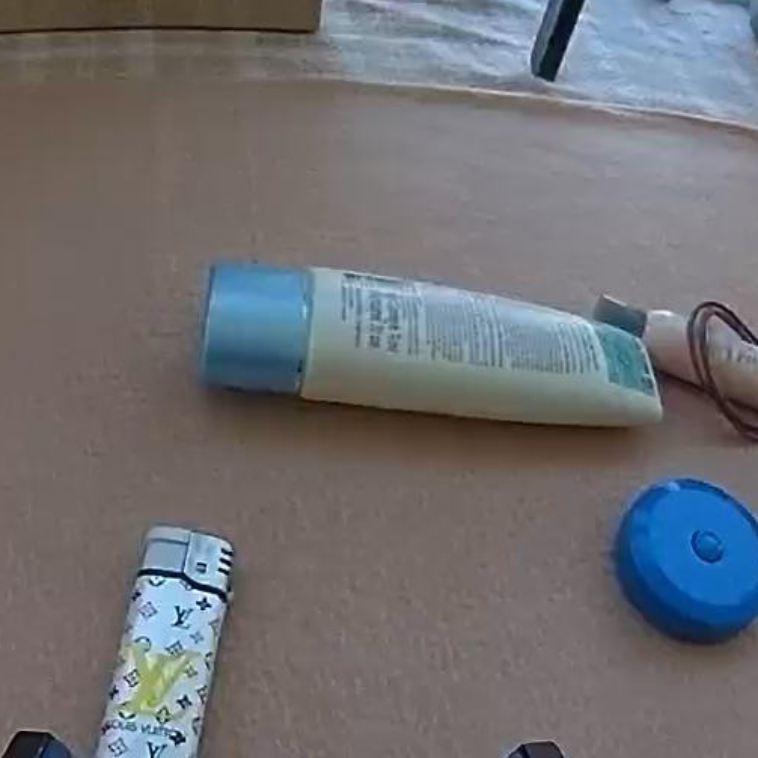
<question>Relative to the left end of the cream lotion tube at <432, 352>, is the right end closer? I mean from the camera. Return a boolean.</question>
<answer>false</answer>
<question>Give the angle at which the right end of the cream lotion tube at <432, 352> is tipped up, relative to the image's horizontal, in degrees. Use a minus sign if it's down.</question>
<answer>-7</answer>
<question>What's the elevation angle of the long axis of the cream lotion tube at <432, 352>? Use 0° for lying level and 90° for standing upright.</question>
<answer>2°</answer>
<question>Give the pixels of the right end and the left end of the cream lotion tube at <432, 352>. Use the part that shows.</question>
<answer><665, 385> and <196, 326></answer>
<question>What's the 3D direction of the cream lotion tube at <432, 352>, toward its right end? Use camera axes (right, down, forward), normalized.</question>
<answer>(0.97, 0.11, 0.20)</answer>
